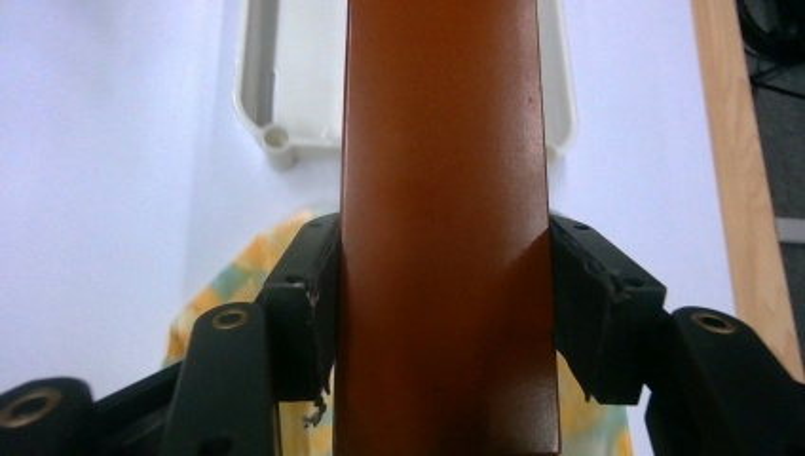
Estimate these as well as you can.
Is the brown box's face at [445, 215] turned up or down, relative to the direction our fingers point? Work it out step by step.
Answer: Normal (right, down, forward): (0.08, -0.15, -0.99)
Fingers: (-0.01, -0.31, 0.95)
Result: up
